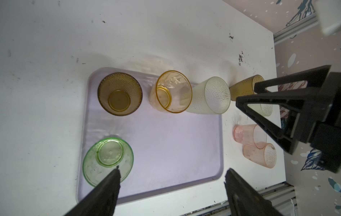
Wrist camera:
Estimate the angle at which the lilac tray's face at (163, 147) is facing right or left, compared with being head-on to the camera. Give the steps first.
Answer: Normal (right, down, forward): [0.42, -0.10, -0.90]
Result: right by 22 deg
